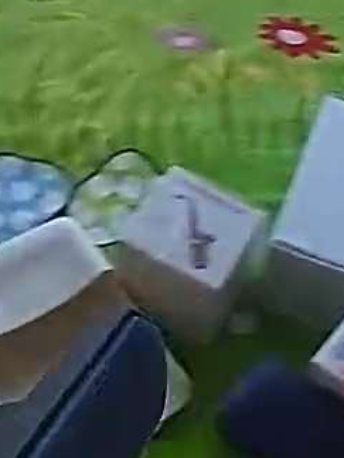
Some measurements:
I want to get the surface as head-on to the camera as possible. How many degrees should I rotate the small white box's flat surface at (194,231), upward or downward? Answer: turn it downward by 35 degrees
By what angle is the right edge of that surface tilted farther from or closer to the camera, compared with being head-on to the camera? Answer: farther from the camera by 5 degrees
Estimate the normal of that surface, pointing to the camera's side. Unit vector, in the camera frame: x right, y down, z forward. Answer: [0.06, -0.57, -0.82]
